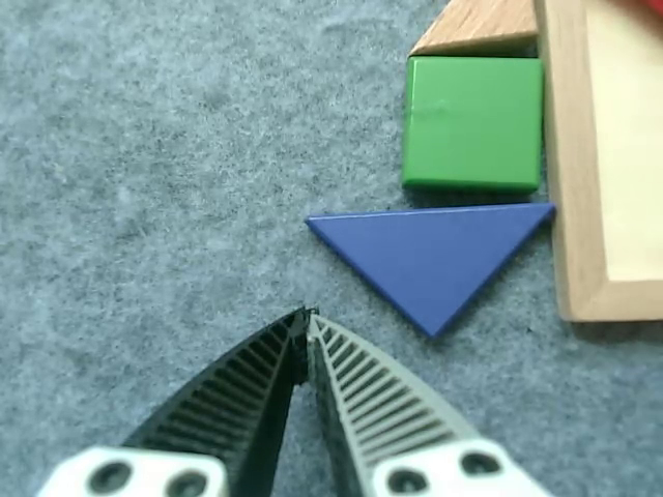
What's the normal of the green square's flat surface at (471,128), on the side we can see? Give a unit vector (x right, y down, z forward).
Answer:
[-0.08, -0.05, -1.00]
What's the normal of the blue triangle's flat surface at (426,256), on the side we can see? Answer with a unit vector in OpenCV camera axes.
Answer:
[-0.09, -0.05, -0.99]
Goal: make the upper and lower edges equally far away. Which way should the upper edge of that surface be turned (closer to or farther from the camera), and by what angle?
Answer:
Turn it 2 degrees closer to the camera.
